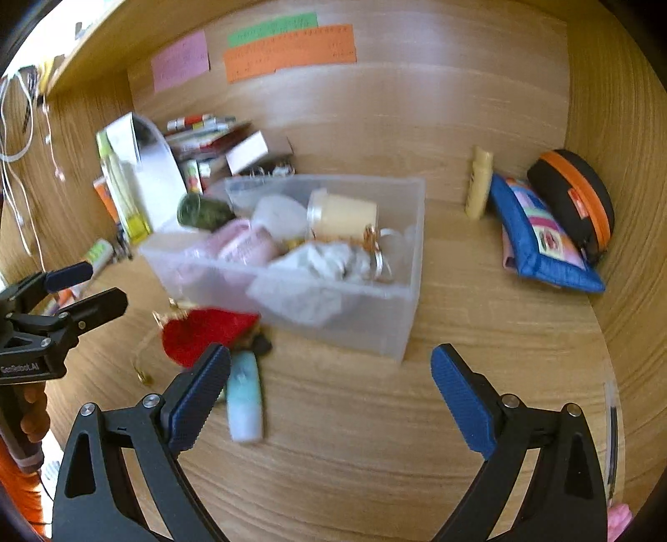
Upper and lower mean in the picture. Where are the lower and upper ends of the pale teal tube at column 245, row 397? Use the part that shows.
column 244, row 444 and column 247, row 350
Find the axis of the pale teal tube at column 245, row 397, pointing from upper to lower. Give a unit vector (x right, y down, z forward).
(0.15, 0.63, -0.76)
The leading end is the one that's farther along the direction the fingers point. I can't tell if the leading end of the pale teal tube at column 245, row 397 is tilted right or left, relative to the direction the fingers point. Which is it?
left
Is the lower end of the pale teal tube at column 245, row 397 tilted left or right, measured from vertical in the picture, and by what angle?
2° left
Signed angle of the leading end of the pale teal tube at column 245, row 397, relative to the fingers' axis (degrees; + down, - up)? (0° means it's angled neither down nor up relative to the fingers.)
-26
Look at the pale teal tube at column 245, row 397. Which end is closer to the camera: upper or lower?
the lower end
